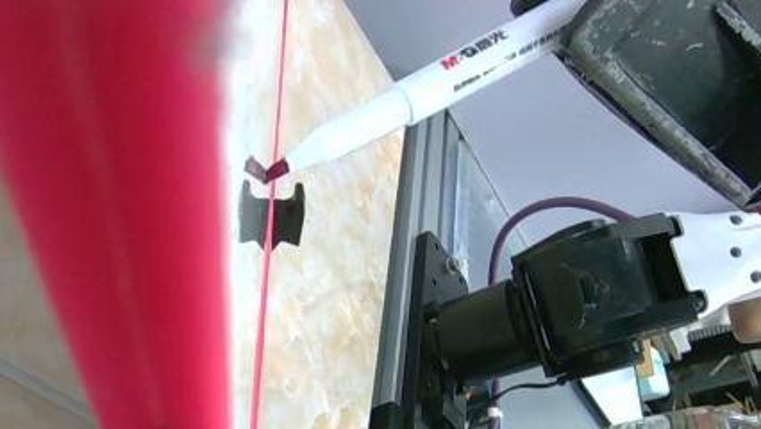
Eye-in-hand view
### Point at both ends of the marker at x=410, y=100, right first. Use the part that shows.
x=585, y=9 and x=264, y=177

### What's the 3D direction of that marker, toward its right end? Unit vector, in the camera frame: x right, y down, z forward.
(0.87, -0.42, 0.25)

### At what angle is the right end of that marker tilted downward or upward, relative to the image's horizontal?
28° up

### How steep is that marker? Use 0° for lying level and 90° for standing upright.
53°

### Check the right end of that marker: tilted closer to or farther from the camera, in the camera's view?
Farther

